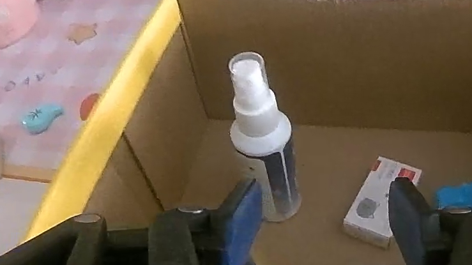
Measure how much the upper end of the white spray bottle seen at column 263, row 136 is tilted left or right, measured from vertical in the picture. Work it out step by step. Ends: upper column 242, row 53; lower column 286, row 219
Result: 15° left
